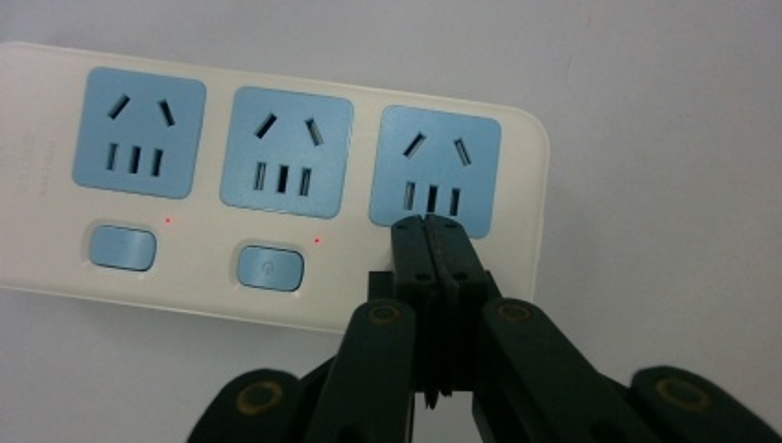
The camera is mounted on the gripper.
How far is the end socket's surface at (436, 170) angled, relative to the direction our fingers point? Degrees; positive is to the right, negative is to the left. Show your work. Normal (right, down, forward): x=0.02, y=-0.04, z=-1.00
Fingers: x=0.00, y=-0.32, z=0.95
Result: 2
